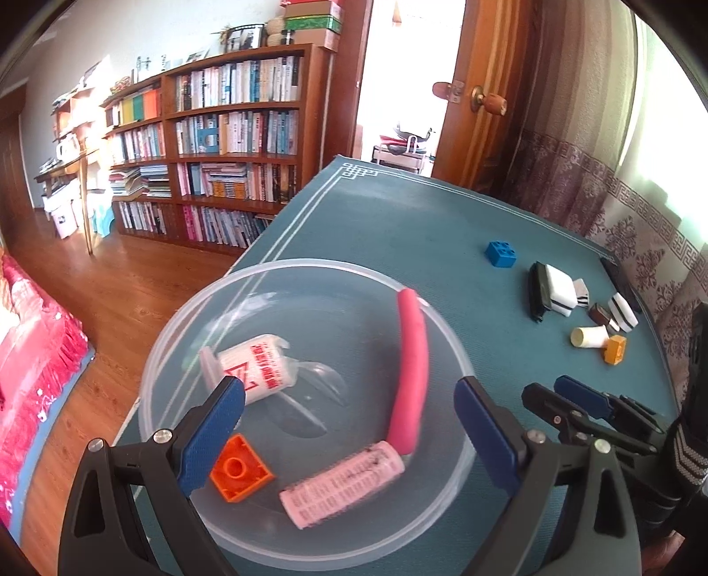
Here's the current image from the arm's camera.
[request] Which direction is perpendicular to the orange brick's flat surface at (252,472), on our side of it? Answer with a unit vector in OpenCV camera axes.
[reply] x=0.16, y=-0.71, z=-0.69
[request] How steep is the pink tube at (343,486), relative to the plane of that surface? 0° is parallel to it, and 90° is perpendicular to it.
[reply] 3 degrees
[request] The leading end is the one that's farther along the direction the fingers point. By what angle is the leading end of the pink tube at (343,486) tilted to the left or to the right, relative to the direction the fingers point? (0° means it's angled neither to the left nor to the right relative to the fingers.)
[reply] 60 degrees right
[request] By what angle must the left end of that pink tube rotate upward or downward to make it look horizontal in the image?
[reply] turn it 30 degrees up
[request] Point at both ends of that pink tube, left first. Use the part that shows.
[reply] (287,515) and (397,451)
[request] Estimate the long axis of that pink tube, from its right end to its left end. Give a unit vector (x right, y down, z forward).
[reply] x=-0.82, y=0.34, z=-0.45
